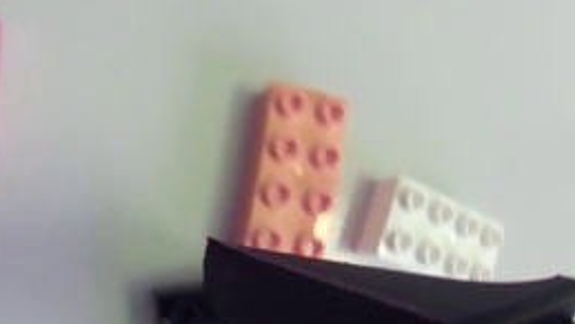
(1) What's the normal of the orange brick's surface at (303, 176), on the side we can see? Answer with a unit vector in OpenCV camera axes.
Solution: (0.32, -0.11, -0.94)
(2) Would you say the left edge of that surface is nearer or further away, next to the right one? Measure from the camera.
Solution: nearer
